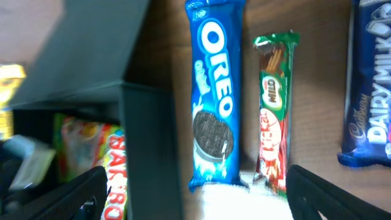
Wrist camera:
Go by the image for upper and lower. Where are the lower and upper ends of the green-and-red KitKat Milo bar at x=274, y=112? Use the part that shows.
x=272, y=191 and x=276, y=33
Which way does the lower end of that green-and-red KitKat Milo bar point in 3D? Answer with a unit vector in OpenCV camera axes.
(-0.04, 1.00, -0.03)
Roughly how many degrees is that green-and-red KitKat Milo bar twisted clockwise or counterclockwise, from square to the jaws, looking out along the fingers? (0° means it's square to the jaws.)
2° clockwise
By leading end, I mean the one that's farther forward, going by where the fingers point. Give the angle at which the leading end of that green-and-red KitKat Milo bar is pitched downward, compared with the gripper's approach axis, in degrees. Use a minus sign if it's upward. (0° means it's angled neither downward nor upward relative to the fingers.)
-63
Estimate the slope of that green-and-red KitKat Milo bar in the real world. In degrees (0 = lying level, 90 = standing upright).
2°
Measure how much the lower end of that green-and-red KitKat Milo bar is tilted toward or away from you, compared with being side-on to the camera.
2° toward me
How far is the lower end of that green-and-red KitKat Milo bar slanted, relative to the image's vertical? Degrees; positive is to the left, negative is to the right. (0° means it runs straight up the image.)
1
